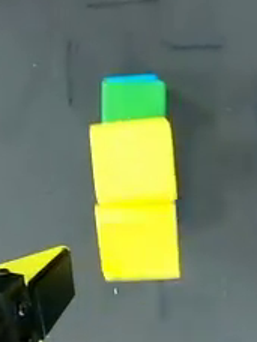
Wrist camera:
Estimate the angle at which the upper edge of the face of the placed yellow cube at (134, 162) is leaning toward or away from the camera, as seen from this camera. 6° toward
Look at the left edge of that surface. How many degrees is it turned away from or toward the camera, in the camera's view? 6° away
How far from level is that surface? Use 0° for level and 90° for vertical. 2°
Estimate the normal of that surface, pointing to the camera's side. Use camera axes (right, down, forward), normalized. [-0.12, 0.13, -0.98]
